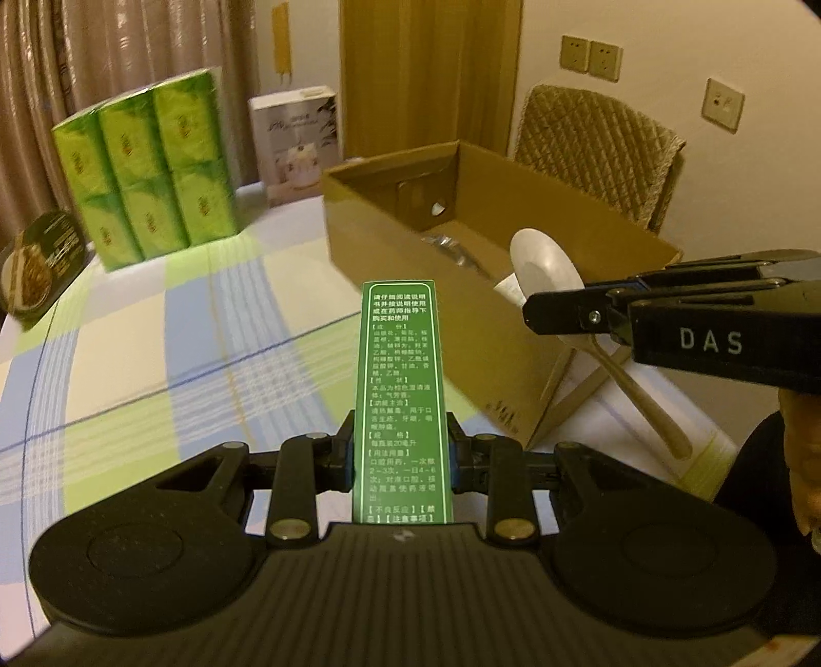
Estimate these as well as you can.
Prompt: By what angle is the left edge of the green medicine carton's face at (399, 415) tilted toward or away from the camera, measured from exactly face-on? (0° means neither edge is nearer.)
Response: 0 degrees

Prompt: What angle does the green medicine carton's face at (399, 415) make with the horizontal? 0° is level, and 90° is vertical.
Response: 8 degrees

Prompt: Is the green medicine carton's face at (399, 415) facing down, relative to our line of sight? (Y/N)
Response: N

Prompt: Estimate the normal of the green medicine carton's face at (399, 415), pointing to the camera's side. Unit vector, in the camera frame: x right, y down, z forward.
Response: [0.02, -0.60, -0.80]

